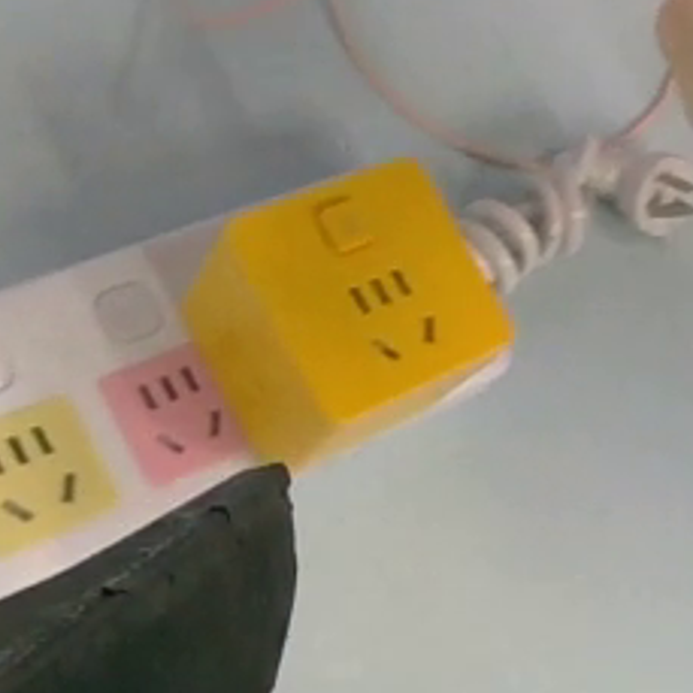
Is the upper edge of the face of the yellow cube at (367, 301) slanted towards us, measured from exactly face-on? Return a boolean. false
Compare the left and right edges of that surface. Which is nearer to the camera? left
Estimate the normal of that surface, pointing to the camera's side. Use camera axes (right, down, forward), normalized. (0.30, -0.31, -0.90)
